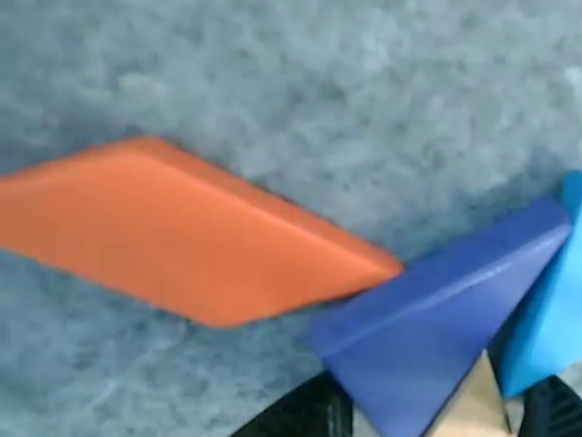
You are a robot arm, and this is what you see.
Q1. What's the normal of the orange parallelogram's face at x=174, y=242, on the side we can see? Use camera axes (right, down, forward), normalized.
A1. x=-0.08, y=0.40, z=-0.91

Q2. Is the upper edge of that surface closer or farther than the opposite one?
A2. closer

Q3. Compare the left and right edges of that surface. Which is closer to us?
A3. right

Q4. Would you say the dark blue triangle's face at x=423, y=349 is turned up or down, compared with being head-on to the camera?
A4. down

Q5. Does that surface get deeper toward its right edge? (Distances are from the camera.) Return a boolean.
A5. true

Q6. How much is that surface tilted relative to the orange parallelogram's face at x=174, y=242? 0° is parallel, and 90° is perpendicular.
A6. 16 degrees

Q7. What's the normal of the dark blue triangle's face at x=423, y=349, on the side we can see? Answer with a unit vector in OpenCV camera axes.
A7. x=0.15, y=0.55, z=-0.82

